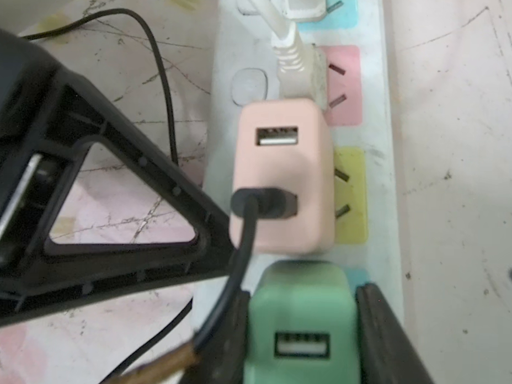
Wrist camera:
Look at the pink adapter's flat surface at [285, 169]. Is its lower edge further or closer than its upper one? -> Closer
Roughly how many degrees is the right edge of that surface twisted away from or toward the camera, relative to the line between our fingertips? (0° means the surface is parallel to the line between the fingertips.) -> Toward the camera by 8 degrees
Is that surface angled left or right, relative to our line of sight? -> Left
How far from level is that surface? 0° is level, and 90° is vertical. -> 3 degrees
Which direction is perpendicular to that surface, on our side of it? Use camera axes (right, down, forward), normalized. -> [-0.24, -0.12, -0.96]
